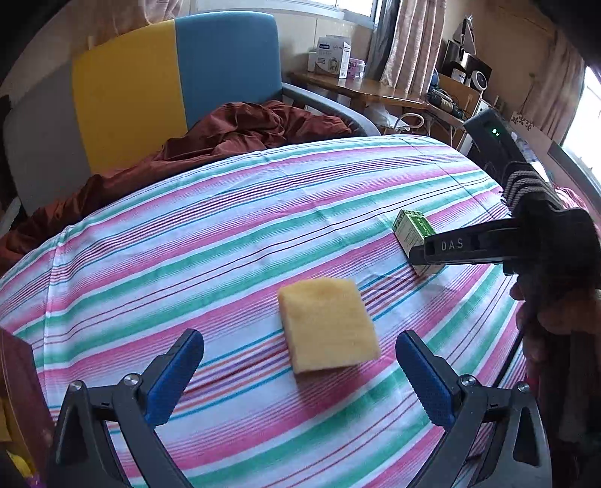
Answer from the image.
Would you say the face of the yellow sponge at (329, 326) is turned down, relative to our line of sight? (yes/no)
No.
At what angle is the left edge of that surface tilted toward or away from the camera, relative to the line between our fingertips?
1 degree toward.
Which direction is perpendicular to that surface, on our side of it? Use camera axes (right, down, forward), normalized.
x=0.03, y=-0.66, z=-0.75
